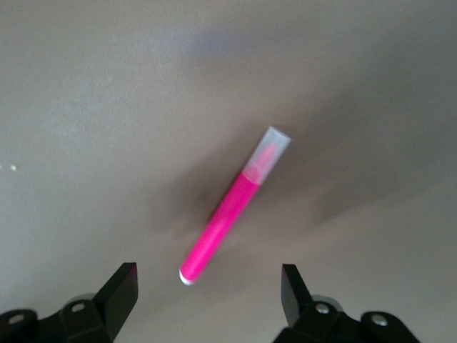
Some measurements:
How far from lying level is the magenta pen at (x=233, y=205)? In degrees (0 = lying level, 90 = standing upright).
4 degrees

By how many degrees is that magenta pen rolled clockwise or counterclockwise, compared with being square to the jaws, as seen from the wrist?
33 degrees clockwise

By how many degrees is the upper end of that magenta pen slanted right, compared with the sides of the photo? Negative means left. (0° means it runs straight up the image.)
33

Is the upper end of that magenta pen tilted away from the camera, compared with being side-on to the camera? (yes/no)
No

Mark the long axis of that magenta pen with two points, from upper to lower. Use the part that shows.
(x=281, y=132) and (x=182, y=282)

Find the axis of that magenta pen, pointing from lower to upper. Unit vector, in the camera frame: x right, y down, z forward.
[0.52, -0.83, -0.21]

